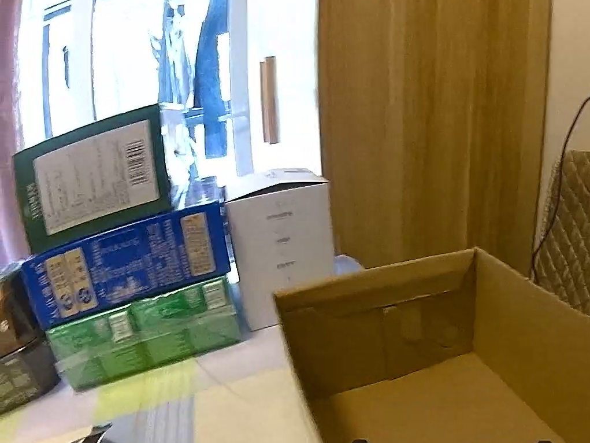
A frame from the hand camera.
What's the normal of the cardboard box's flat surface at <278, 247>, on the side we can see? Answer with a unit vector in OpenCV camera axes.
(0.20, 0.24, -0.95)

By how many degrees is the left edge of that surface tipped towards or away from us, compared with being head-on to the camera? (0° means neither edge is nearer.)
towards us by 10 deg

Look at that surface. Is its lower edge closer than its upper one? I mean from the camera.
no

